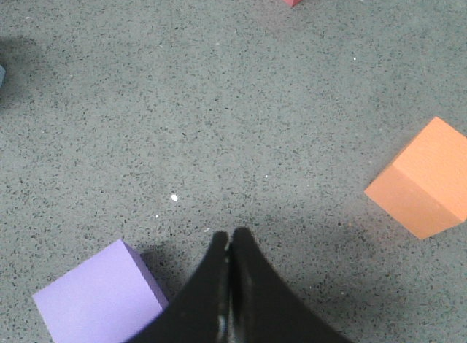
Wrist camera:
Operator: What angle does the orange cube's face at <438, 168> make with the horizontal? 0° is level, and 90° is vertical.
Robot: 2°
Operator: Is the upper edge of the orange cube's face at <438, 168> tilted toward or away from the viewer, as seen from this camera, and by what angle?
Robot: 27° away from the viewer
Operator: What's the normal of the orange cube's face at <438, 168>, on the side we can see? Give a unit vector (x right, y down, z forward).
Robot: (0.01, -0.39, -0.92)
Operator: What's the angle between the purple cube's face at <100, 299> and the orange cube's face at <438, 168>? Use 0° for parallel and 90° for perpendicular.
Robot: 3°
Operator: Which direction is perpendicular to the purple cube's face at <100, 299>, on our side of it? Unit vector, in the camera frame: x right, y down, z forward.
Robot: (0.05, -0.37, -0.93)
